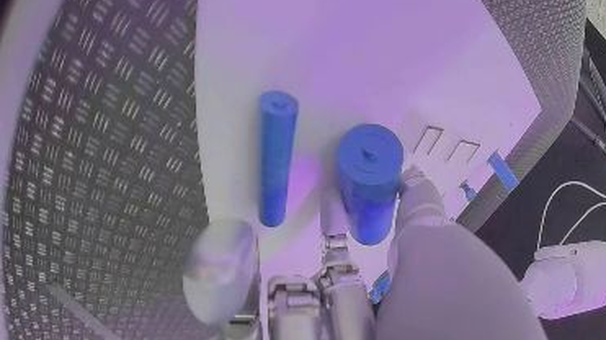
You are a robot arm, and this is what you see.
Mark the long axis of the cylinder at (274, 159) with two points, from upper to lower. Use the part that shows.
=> (282, 92) and (270, 226)
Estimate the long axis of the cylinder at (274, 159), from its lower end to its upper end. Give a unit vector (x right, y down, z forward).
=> (0.16, -0.75, -0.64)
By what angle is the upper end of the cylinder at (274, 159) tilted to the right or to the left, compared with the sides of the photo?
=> 5 deg right
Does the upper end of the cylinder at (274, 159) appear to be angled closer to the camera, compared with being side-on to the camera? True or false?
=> true
